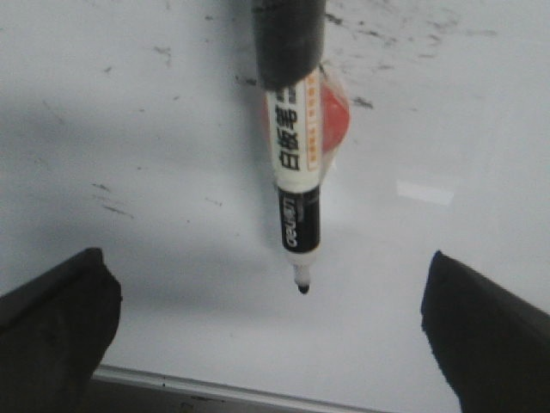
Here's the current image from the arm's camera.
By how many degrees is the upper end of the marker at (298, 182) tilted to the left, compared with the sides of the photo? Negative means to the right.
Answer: 2
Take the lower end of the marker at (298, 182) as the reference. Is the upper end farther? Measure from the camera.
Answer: Nope.
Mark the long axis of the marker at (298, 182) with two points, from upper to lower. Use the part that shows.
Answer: (293, 70) and (303, 293)
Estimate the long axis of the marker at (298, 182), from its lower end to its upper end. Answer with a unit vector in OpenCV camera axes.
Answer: x=-0.07, y=-0.77, z=-0.64
